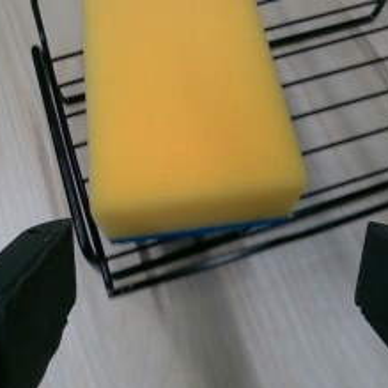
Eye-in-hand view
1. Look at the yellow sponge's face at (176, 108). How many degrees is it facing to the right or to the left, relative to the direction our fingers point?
2° to the left
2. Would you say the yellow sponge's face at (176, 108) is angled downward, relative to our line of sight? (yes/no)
no
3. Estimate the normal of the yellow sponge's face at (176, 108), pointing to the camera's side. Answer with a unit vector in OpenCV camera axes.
(0.02, -0.42, -0.91)
